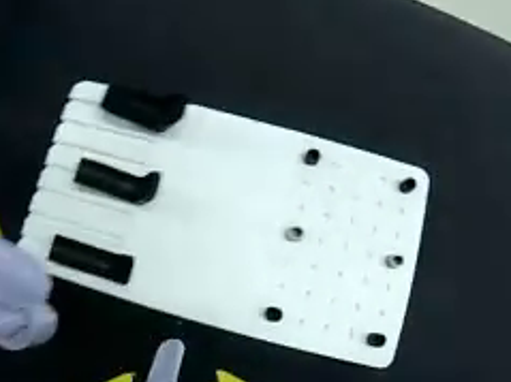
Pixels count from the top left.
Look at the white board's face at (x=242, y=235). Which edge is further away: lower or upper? Upper.
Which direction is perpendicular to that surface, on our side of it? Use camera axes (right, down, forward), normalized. x=0.08, y=-0.25, z=-0.96
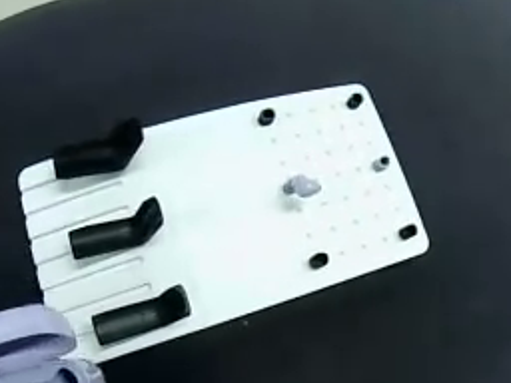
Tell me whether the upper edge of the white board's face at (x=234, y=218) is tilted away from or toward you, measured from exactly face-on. Away.
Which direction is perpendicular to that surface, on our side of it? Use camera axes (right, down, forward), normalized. x=0.15, y=-0.34, z=-0.93
